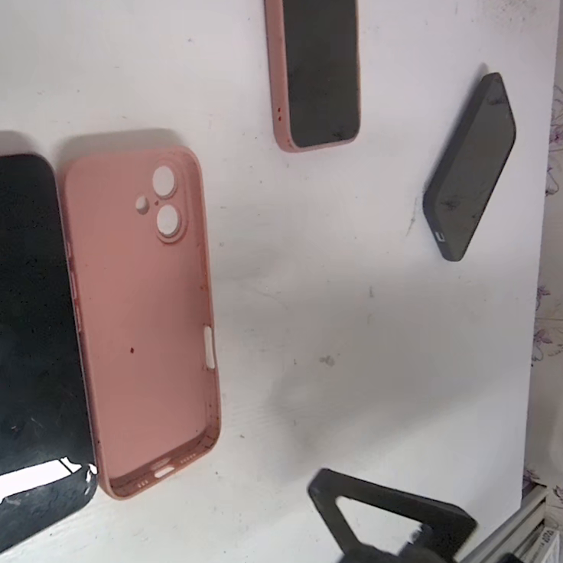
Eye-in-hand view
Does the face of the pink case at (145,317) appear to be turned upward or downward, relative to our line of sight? Downward
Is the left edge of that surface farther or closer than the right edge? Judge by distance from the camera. Closer
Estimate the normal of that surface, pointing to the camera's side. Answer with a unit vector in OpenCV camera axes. x=0.77, y=0.09, z=-0.63
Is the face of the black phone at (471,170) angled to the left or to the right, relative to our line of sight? To the right
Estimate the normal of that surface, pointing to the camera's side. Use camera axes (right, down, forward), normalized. x=0.76, y=0.09, z=-0.65
